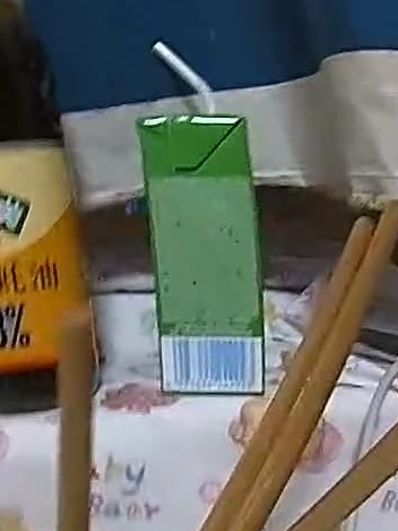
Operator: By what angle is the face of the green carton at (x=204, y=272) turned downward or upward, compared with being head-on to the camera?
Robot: Downward by 6°.
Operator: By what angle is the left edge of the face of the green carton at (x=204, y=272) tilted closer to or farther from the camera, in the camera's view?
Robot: Closer to the camera by 3°.
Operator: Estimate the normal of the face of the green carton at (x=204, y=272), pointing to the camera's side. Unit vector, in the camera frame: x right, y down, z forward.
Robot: [0.05, 0.10, -0.99]
